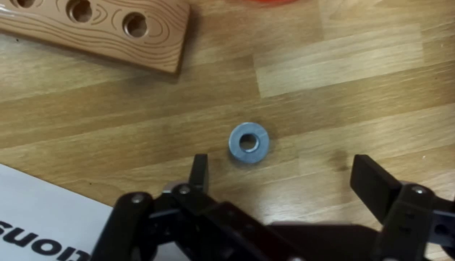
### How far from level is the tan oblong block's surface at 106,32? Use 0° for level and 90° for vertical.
2 deg.

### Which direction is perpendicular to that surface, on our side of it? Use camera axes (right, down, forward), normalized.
[0.03, 0.06, -1.00]

